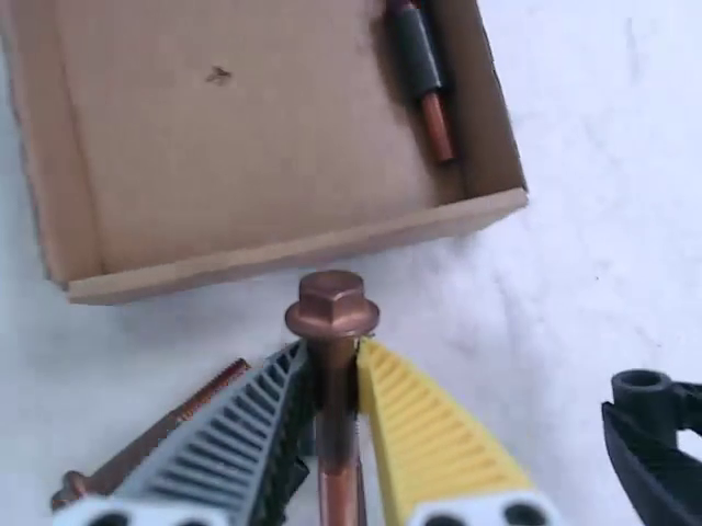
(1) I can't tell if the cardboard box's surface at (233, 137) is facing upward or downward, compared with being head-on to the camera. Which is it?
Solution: upward
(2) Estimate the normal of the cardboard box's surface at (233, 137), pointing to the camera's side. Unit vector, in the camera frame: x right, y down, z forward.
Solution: x=0.17, y=-0.21, z=-0.96
